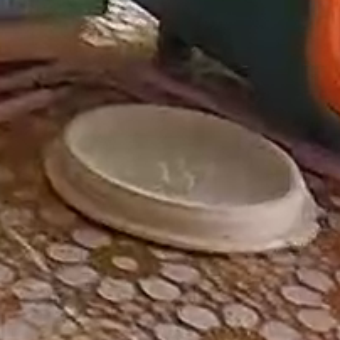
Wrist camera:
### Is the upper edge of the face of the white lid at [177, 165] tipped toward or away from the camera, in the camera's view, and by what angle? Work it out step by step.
Normal (right, down, forward): [0.15, -0.85, -0.50]
Result: away from the camera by 60 degrees

